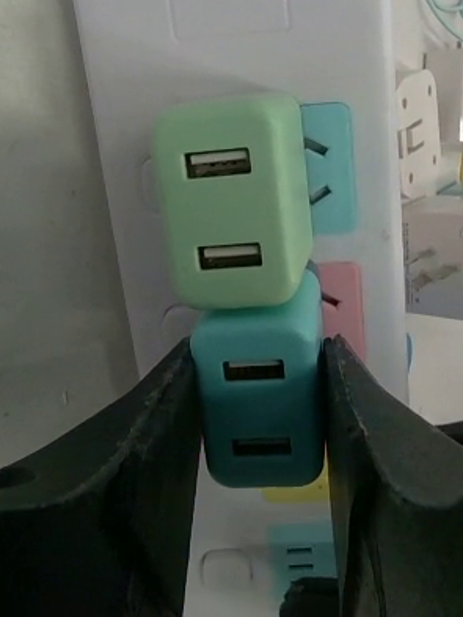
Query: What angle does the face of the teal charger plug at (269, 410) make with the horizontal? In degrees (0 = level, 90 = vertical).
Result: 58 degrees
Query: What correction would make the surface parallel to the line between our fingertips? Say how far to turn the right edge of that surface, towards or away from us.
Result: Turn it away from us by 2 degrees
